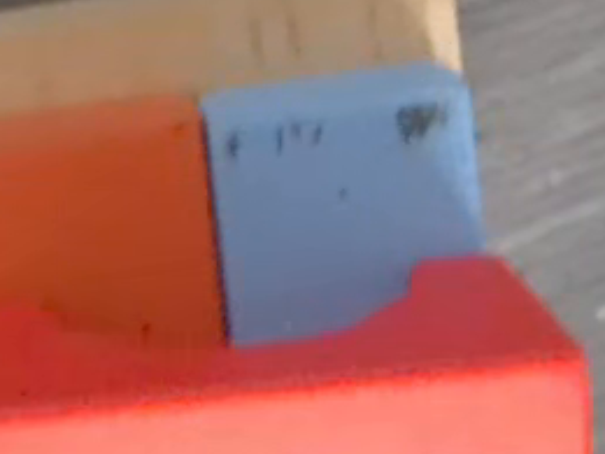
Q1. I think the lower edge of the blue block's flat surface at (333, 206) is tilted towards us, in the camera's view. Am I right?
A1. no

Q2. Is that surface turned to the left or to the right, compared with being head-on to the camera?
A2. right

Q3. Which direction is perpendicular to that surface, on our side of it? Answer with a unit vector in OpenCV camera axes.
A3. (0.16, 0.21, -0.97)

